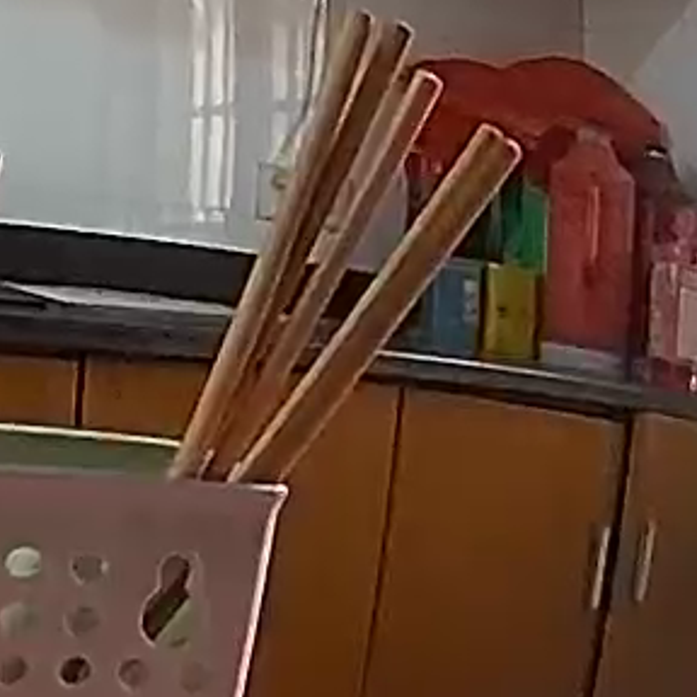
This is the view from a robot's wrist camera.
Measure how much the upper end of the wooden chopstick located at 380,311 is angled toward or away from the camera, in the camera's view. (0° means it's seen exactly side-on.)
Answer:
Toward by 3 degrees
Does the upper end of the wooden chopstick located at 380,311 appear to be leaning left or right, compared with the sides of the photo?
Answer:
Right
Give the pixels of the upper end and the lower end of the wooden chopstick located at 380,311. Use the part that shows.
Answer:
504,133 and 250,487
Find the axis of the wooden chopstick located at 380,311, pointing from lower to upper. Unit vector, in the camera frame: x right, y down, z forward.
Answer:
x=0.61, y=-0.79, z=-0.08
